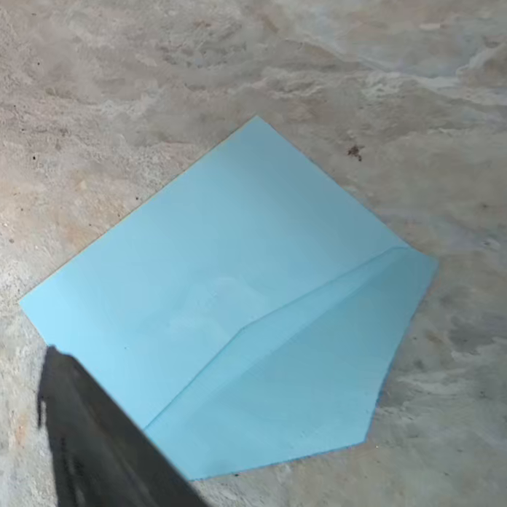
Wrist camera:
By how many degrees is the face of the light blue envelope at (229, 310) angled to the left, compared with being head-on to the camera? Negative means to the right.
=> -14
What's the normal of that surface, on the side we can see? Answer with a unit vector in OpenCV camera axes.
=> x=0.27, y=-0.13, z=-0.95
